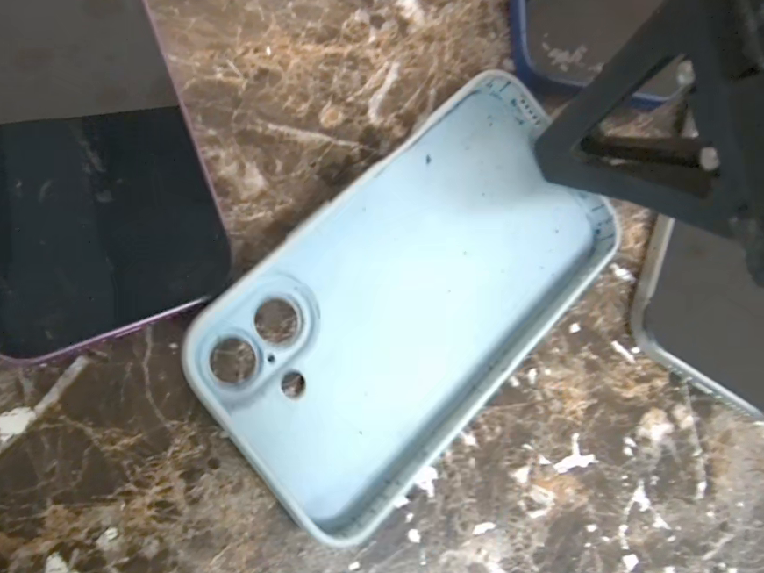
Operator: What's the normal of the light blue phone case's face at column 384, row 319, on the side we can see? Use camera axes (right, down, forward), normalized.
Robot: x=0.42, y=-0.23, z=-0.88
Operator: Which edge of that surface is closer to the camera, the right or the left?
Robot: The left edge
